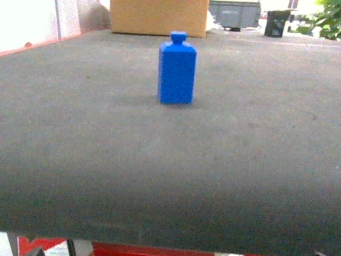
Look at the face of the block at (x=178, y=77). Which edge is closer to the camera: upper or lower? upper
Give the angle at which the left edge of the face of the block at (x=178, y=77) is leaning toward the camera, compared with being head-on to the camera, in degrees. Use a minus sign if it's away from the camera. 11
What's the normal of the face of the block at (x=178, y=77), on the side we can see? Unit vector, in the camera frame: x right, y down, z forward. [0.16, 0.34, -0.93]
